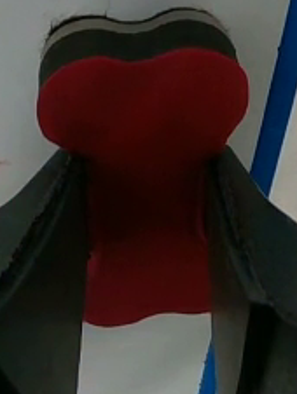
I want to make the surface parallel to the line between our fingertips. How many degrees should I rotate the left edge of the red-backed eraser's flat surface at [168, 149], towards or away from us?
Turn it 4° away from us
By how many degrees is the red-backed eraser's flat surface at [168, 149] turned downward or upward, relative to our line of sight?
30° downward
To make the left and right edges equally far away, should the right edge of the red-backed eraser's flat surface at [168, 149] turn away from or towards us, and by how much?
Turn it 3° towards us
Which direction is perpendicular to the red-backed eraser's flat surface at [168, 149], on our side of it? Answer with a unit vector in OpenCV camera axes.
(0.03, 0.56, -0.83)
